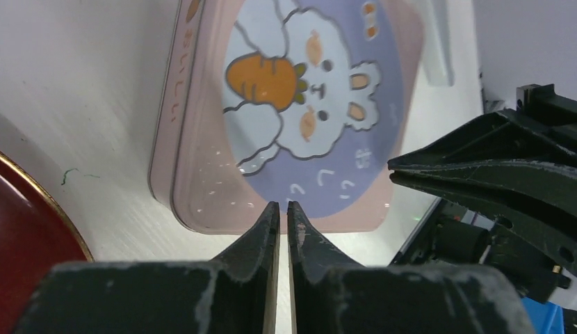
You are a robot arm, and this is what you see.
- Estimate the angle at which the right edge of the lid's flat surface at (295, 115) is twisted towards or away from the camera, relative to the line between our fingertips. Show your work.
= Normal (right, down, forward): [0.59, 0.18, -0.78]
Line between the fingertips: [1.00, -0.01, 0.01]
Result: 36° away from the camera.
